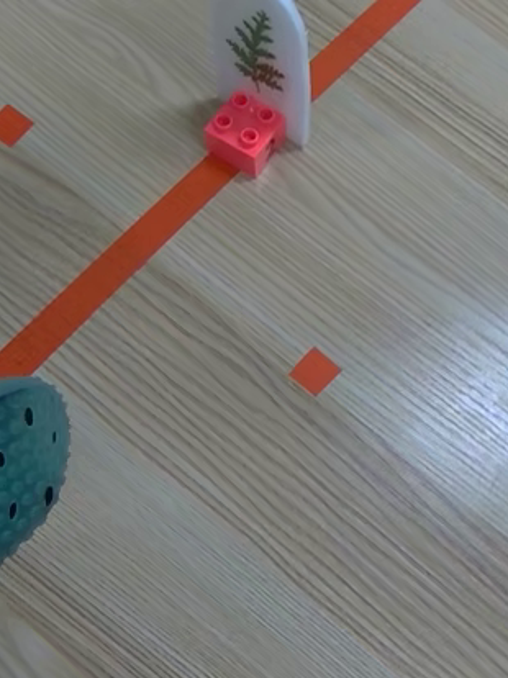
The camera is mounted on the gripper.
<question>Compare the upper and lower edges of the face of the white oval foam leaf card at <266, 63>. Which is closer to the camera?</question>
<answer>The upper edge.</answer>
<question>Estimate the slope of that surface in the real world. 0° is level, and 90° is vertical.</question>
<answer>88°.</answer>
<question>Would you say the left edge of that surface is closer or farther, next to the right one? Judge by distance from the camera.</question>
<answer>Farther.</answer>
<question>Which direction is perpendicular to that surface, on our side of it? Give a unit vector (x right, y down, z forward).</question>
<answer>[-0.47, 0.85, -0.26]</answer>
